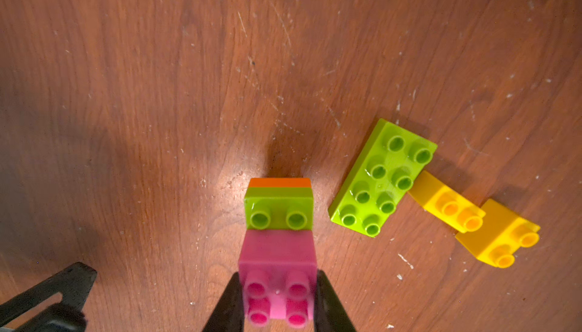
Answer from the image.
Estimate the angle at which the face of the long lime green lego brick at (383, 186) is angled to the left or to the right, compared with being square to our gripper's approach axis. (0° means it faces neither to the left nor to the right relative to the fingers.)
4 deg left
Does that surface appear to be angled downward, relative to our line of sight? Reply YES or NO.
YES
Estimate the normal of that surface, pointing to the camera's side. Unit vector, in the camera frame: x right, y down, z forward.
x=-0.04, y=0.33, z=-0.94
